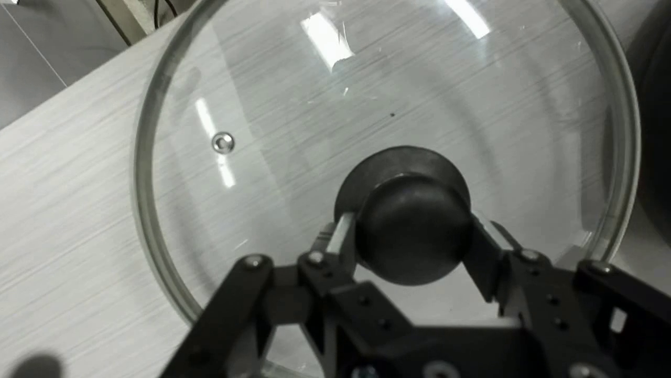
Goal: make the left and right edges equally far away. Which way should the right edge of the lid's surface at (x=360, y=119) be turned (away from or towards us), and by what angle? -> Turn it 8 degrees towards us
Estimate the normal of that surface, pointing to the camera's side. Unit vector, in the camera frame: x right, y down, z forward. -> [0.08, 0.29, -0.96]
